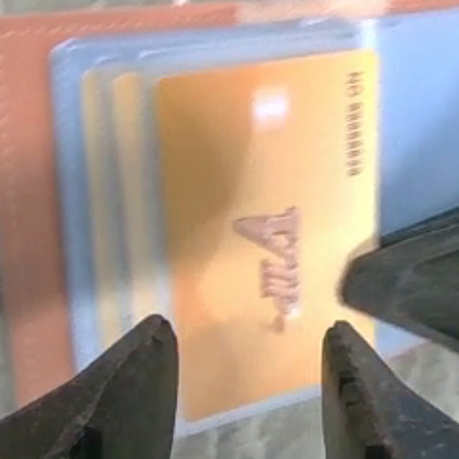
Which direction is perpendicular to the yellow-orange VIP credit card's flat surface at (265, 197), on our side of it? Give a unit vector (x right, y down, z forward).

[0.46, 0.26, -0.85]

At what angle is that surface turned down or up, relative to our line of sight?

Down by 15 degrees

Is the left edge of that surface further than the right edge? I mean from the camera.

No

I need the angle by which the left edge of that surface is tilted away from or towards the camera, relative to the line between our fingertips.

Towards by 31 degrees

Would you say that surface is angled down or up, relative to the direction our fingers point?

Up

